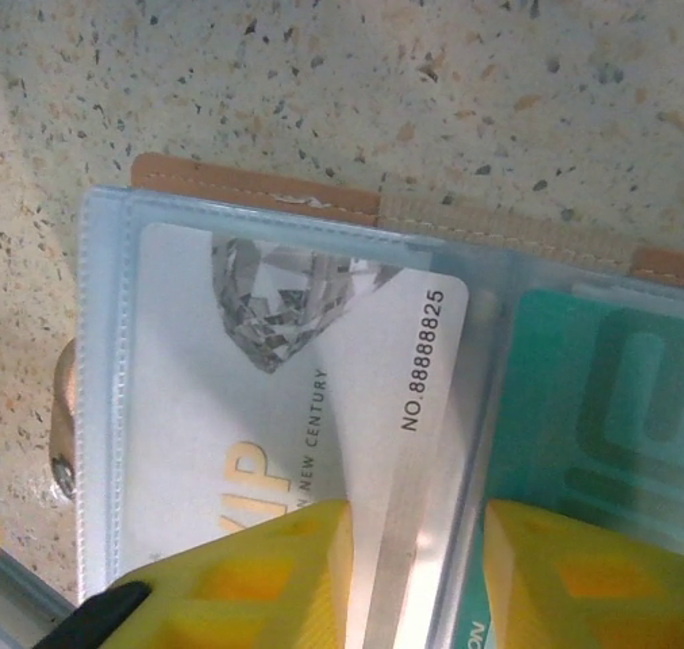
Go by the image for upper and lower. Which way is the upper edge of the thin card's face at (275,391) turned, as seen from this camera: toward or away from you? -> toward
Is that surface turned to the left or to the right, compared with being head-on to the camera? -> left
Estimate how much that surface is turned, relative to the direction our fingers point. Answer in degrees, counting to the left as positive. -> 5
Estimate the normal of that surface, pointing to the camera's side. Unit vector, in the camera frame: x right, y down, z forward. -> [-0.22, 0.18, -0.96]
